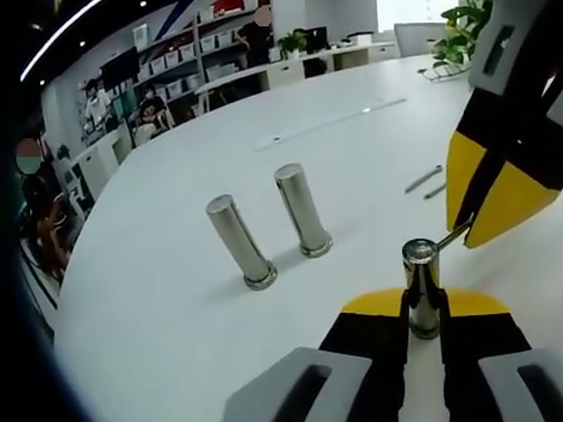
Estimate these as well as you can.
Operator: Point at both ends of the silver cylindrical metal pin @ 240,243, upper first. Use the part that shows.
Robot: 216,198 and 267,286
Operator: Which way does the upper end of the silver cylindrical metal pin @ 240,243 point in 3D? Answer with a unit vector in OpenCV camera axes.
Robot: [-0.33, -0.79, -0.51]
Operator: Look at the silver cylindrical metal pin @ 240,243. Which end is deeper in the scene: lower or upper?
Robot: the lower end
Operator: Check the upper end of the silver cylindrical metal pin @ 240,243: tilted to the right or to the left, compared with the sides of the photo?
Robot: to the left
